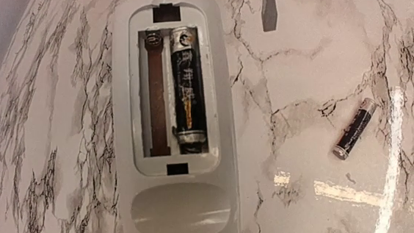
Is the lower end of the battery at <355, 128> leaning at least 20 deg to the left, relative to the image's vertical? Yes.
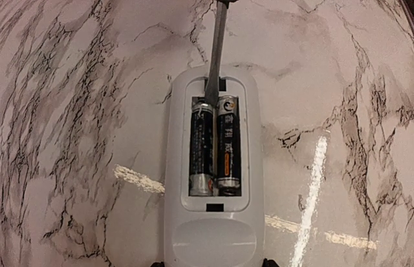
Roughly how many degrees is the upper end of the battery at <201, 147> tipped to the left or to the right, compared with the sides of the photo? 1 deg to the right.
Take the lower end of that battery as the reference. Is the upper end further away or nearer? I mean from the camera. Further away.
